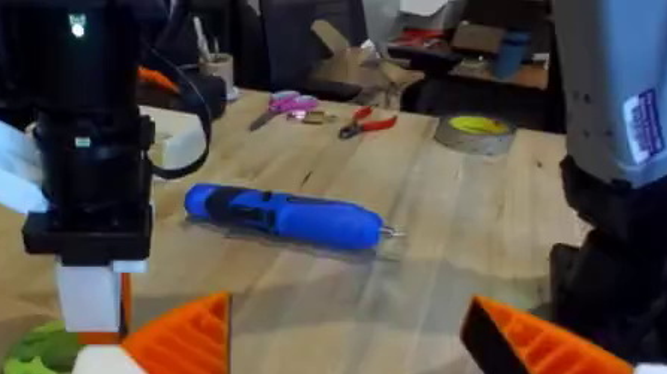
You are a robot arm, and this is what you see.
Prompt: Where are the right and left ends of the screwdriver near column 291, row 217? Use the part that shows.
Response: column 403, row 236 and column 185, row 198

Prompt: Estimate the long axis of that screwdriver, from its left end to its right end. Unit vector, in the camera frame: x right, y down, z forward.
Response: x=0.97, y=0.17, z=-0.19

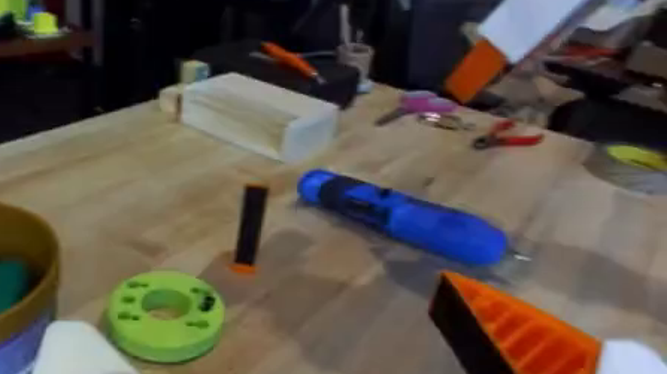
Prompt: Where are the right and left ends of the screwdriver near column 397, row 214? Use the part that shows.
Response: column 506, row 254 and column 300, row 179

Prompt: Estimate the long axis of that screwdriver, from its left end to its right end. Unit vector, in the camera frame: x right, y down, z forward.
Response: x=0.87, y=0.33, z=-0.37

